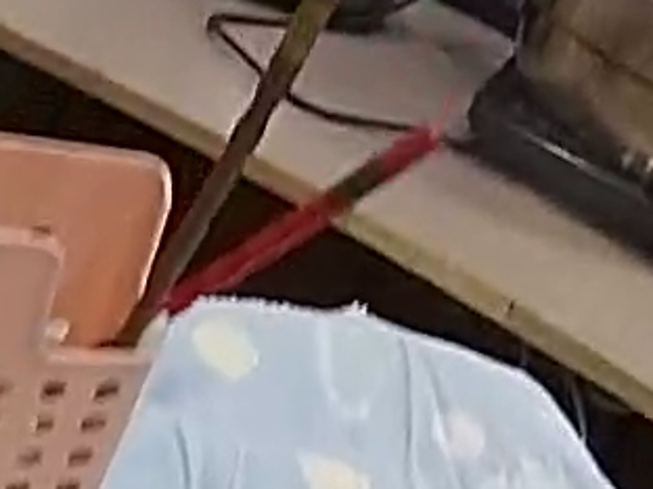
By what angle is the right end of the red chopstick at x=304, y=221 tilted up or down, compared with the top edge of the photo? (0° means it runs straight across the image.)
Up by 34°
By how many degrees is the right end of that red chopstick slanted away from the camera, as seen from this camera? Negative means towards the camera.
-17
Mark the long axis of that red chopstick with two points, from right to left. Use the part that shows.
x=442, y=127 and x=164, y=313
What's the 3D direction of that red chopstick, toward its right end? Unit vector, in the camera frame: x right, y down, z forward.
[0.81, -0.52, -0.28]
